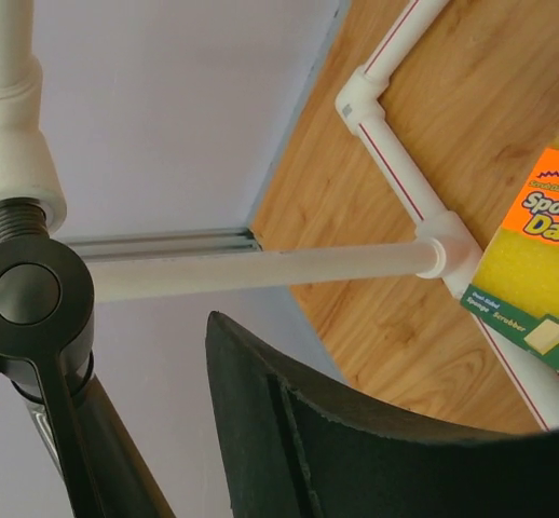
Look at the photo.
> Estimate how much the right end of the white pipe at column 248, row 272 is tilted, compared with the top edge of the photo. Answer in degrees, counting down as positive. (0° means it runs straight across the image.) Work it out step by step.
Ends: right column 439, row 256; left column 90, row 285
Result: -5
